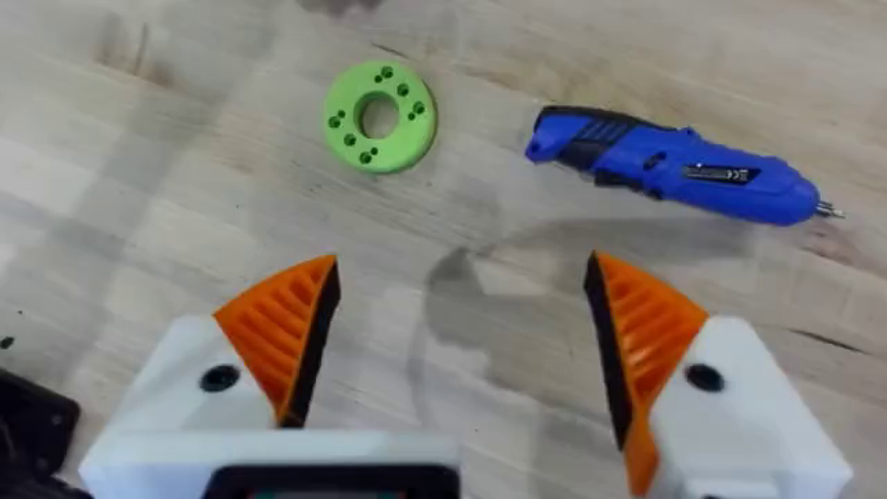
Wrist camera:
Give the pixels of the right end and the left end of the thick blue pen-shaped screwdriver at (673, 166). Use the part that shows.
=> (844, 213) and (533, 126)
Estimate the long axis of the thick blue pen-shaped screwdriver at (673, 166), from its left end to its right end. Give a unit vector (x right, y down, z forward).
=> x=0.94, y=0.31, z=-0.17
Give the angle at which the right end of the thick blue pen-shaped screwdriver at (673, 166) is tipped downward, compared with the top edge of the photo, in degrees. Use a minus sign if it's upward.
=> 16
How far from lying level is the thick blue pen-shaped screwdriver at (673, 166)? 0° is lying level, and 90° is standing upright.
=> 3 degrees
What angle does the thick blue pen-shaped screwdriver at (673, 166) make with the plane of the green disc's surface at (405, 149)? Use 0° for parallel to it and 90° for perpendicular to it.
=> 3 degrees
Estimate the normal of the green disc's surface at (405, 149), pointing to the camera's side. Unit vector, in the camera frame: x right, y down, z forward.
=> x=-0.12, y=0.02, z=-0.99
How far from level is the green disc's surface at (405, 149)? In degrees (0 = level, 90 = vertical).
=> 0 degrees
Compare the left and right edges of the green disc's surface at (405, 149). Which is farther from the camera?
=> Left
